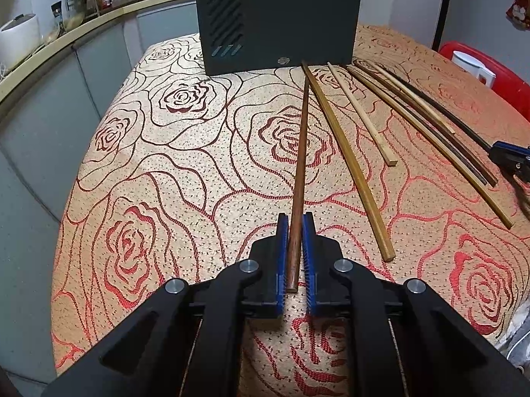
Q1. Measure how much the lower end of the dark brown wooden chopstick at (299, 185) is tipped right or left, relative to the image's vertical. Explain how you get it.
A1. Ends: lower (290, 292); upper (307, 77)
Result: left by 4 degrees

